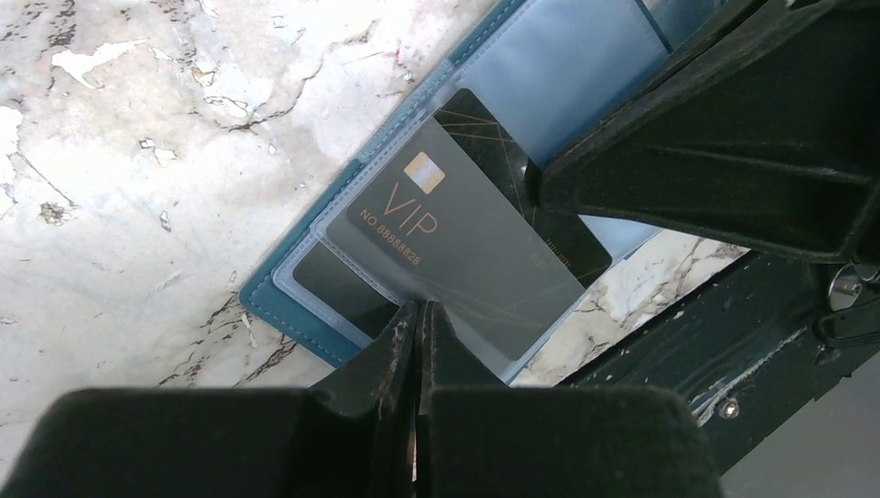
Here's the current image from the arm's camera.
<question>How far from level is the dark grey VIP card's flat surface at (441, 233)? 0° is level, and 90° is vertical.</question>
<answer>7 deg</answer>
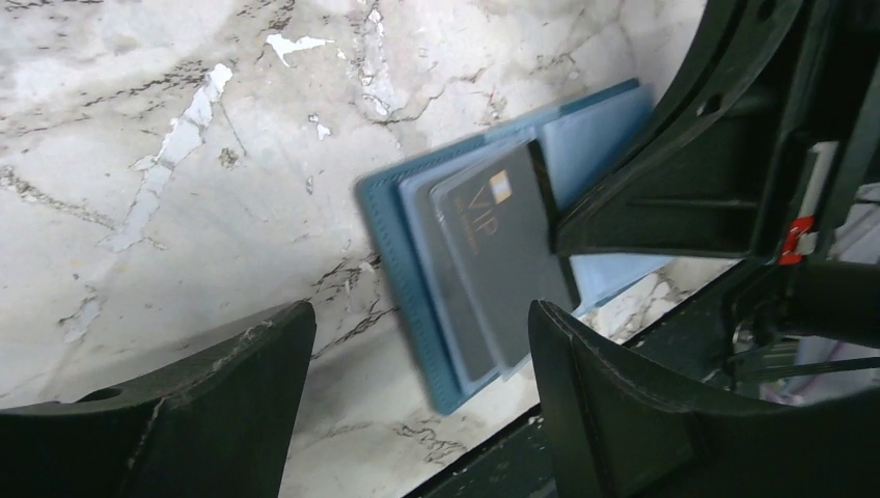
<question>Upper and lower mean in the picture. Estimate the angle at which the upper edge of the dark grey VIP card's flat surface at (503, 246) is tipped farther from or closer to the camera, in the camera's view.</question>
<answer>Closer to the camera by 7 deg</answer>
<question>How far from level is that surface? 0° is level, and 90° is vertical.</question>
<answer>2 deg</answer>
